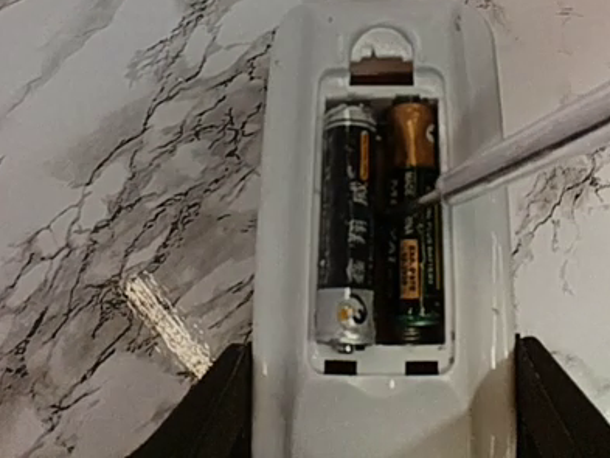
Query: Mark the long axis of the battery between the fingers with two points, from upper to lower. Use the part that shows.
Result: (355, 104) and (340, 351)
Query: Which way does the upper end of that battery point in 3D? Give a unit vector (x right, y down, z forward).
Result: x=0.09, y=-0.97, z=0.23
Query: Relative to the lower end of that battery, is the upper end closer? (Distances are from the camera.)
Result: No
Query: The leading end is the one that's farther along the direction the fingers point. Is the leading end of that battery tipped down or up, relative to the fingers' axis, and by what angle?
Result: 38 deg up
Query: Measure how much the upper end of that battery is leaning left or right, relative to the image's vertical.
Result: 4 deg right
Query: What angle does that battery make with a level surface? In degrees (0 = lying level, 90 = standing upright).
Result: 13 deg
